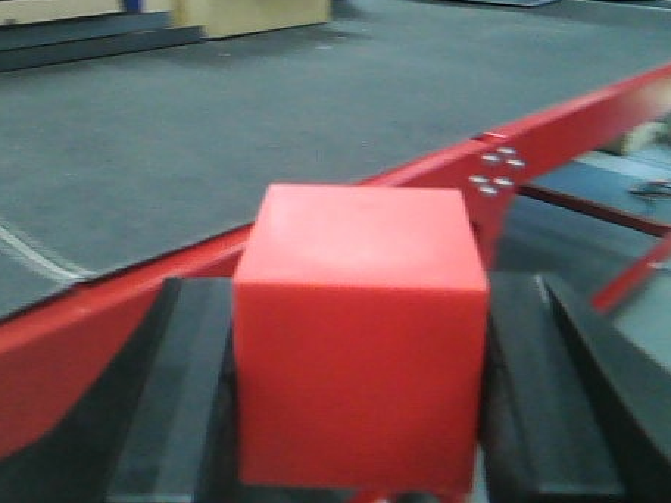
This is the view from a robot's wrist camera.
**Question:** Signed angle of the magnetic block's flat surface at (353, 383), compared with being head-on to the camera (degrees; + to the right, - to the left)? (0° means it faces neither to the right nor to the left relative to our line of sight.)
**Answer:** 0

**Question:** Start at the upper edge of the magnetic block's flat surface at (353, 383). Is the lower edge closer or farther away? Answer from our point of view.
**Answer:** farther away

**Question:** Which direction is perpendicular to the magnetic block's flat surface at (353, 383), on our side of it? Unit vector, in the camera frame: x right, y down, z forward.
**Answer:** x=-0.02, y=0.47, z=-0.88

